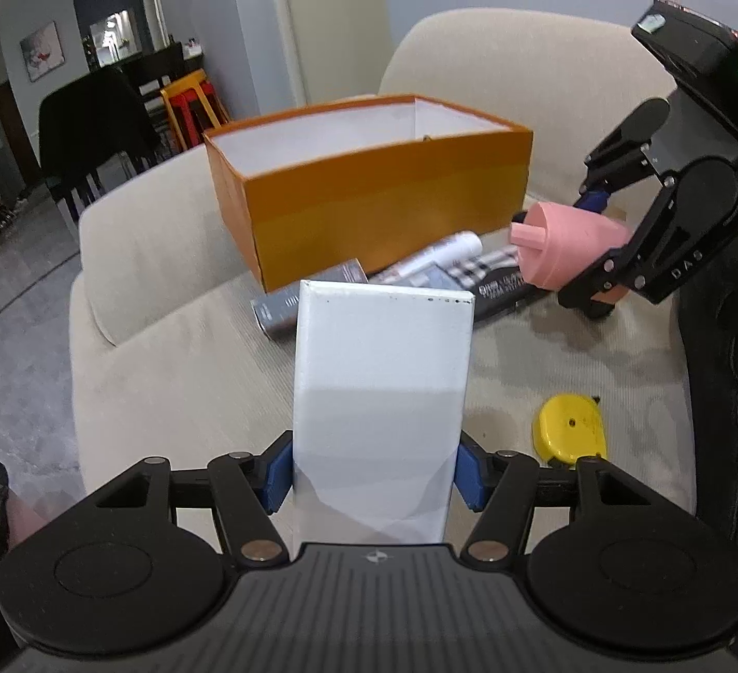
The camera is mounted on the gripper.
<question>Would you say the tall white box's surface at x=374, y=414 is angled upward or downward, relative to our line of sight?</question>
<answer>downward</answer>
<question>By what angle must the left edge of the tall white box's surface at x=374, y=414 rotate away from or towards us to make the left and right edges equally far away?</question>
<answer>turn it 2 deg away from us</answer>
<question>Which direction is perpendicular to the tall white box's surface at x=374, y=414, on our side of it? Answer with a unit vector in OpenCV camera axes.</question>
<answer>x=0.02, y=0.10, z=-1.00</answer>
